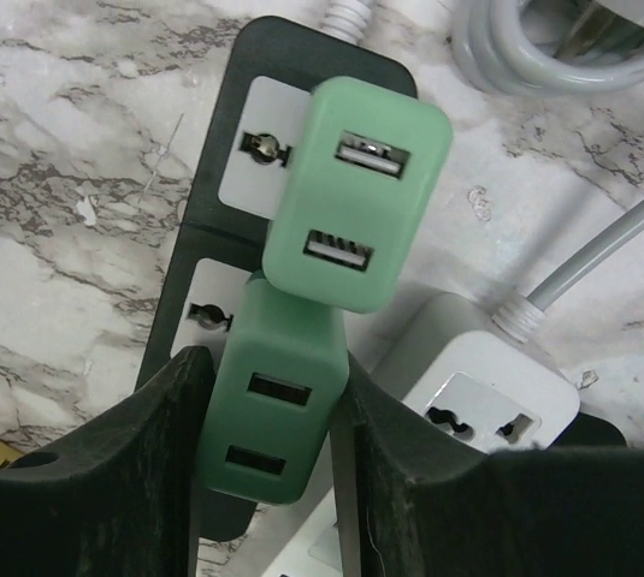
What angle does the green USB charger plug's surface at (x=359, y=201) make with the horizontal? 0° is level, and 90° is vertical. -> 2 degrees.
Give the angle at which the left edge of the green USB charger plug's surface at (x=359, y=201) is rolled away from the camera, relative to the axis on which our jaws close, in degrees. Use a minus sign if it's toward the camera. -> 2
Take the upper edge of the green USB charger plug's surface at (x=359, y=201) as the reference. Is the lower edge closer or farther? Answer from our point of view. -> Farther.
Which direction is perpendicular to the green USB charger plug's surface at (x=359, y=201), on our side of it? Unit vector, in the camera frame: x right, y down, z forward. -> (0.03, 0.33, -0.94)
